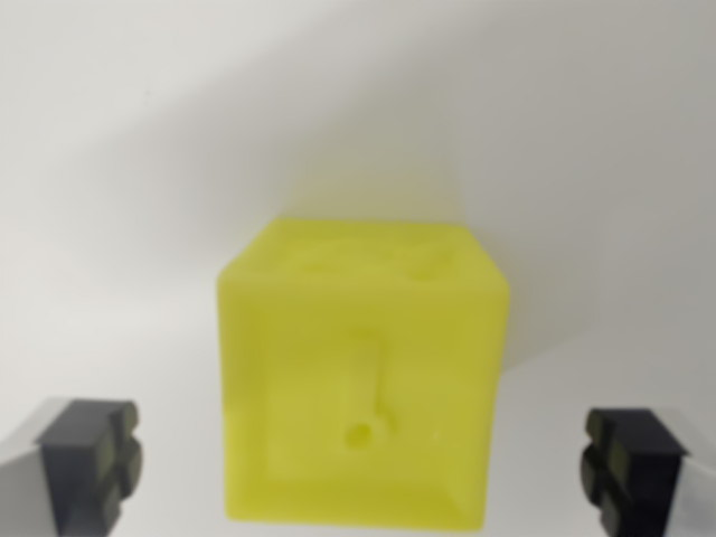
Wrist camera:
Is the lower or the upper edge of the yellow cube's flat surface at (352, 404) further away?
Lower
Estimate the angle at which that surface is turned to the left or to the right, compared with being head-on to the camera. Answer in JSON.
{"direction": "left", "degrees": 1}
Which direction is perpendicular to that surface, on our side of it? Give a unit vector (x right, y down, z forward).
x=-0.01, y=0.29, z=-0.96
